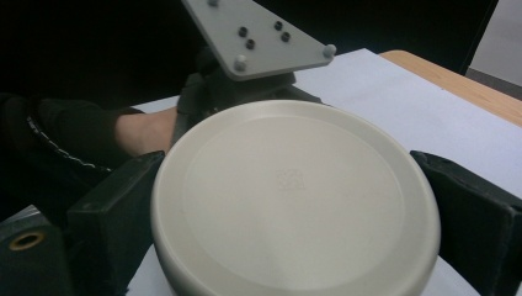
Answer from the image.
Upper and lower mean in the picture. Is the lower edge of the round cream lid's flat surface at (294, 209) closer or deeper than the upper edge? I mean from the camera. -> closer
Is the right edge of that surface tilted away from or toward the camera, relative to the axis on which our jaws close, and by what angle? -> 1° away from the camera
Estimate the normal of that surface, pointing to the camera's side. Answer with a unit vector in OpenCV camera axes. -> (0.02, -0.66, -0.75)
